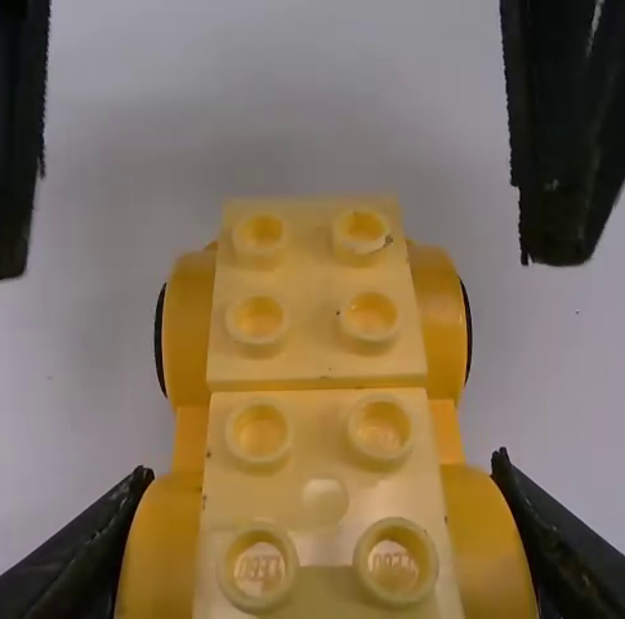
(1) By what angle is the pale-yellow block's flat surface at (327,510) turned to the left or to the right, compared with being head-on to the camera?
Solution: 5° right
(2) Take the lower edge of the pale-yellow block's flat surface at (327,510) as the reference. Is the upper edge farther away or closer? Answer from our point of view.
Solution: farther away
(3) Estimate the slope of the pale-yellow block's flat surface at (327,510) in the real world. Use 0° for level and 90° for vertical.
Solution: 4°
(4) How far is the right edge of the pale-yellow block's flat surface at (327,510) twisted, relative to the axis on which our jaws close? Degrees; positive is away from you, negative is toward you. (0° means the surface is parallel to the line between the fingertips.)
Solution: 3
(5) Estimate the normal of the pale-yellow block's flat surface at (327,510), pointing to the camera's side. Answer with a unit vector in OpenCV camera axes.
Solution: (0.06, -0.56, -0.83)
